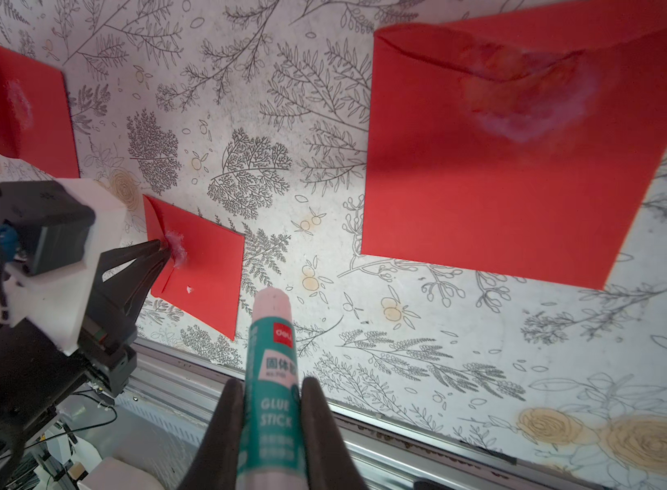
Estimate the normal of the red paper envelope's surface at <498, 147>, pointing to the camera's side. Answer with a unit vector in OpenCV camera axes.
[-0.28, 0.39, -0.88]
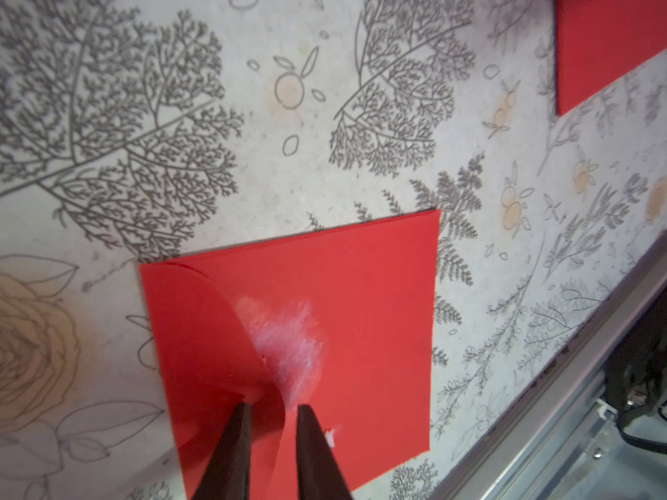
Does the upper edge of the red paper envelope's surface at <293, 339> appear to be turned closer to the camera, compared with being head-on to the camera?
yes
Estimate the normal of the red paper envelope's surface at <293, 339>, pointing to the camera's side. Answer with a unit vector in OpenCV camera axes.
[0.57, 0.20, -0.80]
